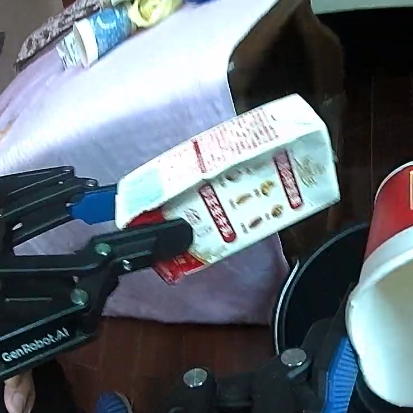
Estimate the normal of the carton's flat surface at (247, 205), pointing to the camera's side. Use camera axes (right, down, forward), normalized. [0.11, 0.52, -0.84]
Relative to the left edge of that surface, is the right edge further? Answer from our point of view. yep
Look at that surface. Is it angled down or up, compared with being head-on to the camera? down
